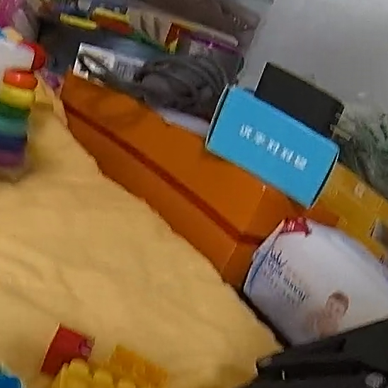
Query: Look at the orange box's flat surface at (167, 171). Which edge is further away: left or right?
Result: left
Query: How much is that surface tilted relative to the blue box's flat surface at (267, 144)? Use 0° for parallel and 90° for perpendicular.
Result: 37°
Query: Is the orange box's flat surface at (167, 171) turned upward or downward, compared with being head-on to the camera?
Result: up
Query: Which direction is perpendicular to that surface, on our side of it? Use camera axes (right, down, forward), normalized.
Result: (-0.67, -0.14, -0.73)
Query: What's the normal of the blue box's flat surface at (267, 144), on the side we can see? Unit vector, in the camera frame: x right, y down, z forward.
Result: (-0.17, 0.17, -0.97)
